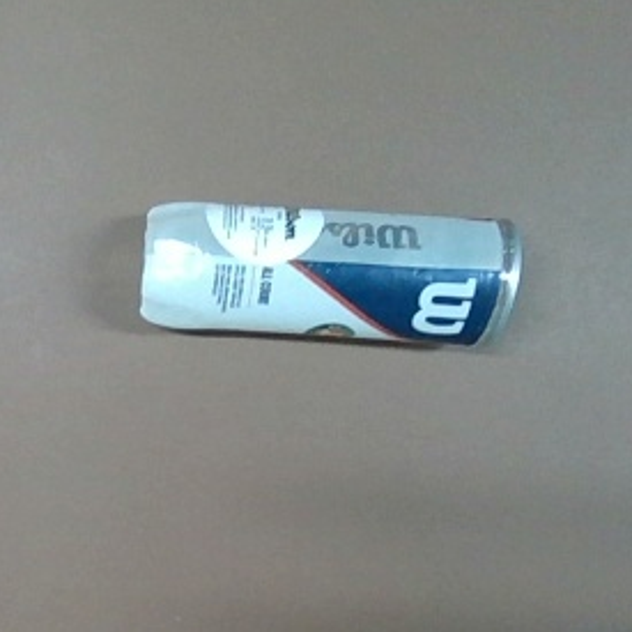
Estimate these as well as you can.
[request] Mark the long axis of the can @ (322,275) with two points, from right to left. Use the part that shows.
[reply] (518,285) and (143,266)
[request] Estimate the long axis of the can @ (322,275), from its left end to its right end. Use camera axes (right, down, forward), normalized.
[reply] x=0.98, y=0.08, z=0.19
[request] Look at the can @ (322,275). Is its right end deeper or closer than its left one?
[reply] deeper
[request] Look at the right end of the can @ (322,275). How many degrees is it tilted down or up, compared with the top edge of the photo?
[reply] 3° down
